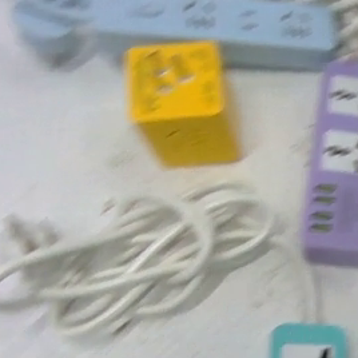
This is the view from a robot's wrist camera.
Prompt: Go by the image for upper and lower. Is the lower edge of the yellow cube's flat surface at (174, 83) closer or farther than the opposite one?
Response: Closer

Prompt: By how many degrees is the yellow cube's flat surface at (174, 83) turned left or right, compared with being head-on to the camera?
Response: Left by 17°

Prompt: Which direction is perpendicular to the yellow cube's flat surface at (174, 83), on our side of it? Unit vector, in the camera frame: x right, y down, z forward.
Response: [-0.26, -0.44, -0.86]

